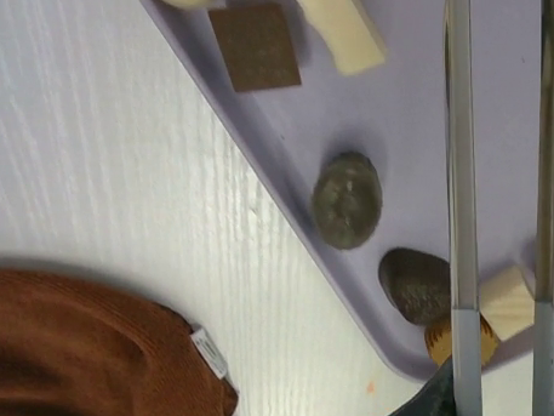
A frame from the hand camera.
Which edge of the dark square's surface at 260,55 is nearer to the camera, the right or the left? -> Right.
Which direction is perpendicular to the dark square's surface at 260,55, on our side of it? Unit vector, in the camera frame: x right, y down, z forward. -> (-0.12, 0.28, -0.95)
